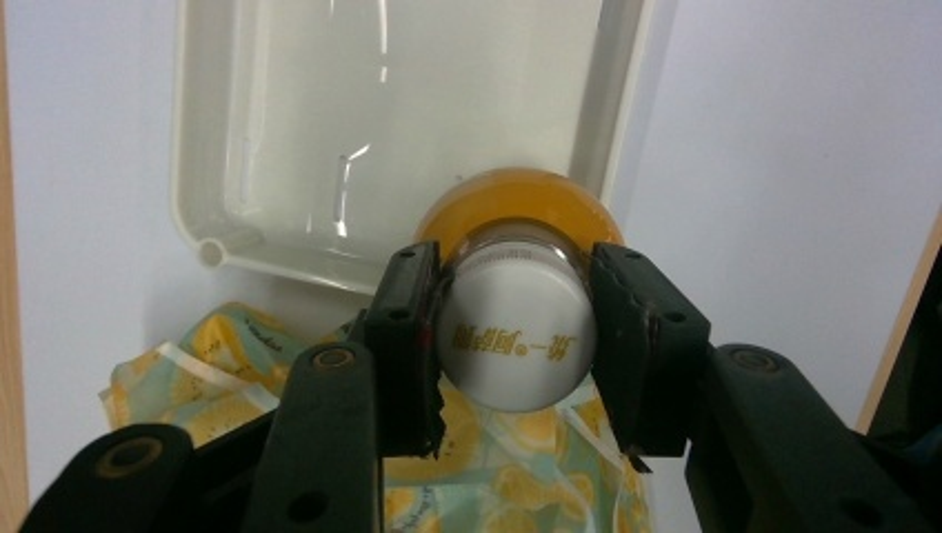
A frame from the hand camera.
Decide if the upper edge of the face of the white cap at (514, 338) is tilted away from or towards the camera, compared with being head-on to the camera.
towards
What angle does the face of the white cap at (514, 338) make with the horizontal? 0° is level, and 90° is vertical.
3 degrees
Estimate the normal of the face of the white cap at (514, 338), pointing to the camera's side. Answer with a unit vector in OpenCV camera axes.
(-0.06, 0.19, -0.98)
